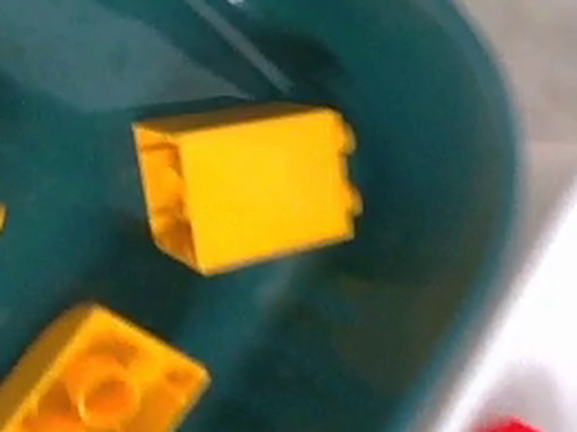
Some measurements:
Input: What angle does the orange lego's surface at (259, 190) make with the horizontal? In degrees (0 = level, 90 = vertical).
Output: 1°
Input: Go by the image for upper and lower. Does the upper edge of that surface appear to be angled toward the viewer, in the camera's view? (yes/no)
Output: yes
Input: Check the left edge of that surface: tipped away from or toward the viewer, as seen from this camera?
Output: toward the viewer
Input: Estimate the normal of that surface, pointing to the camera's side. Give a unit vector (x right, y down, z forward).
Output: x=0.42, y=0.15, z=-0.90
